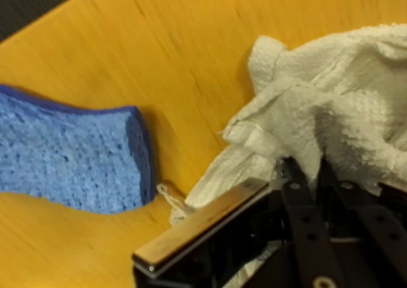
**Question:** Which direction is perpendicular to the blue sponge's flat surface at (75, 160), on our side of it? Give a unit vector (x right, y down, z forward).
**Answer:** x=-0.19, y=0.44, z=-0.88

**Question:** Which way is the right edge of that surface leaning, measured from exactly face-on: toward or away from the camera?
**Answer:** toward the camera

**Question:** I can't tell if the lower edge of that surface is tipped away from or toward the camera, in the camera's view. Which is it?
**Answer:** away from the camera

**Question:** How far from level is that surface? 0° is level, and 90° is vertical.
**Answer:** 6°

